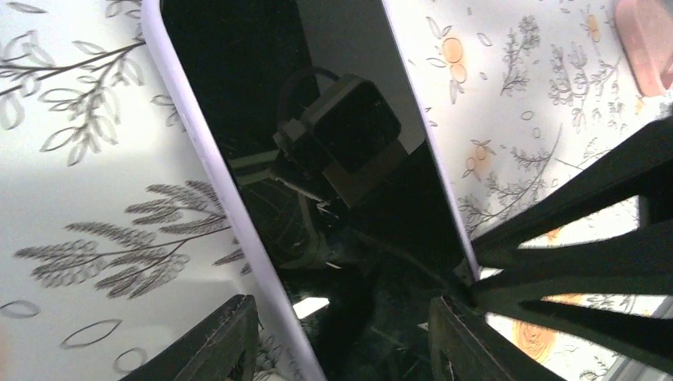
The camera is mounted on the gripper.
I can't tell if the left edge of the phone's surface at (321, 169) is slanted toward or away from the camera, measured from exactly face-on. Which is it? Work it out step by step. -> Normal (right, down, forward): (0.48, -0.02, -0.88)
Result: toward the camera
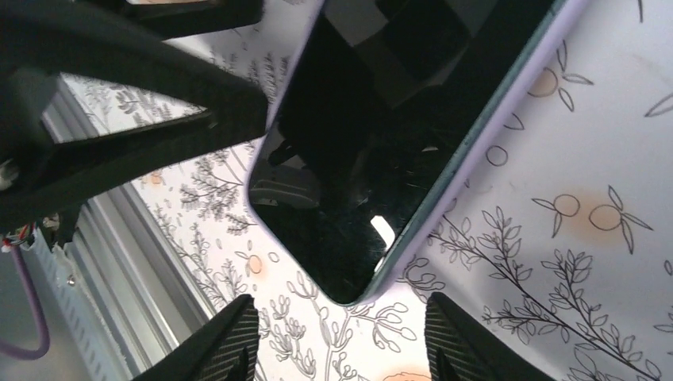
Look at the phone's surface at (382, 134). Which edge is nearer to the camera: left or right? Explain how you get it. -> Normal (right, down, forward): (-0.56, 0.06, -0.83)
Result: the right edge
